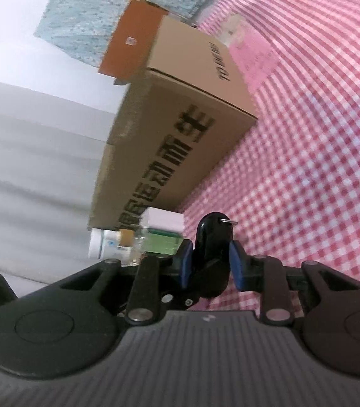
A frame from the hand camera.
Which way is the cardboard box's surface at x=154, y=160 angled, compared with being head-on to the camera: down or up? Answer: Down
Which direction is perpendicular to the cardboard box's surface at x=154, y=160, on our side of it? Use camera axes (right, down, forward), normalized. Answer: [0.07, 0.85, -0.52]
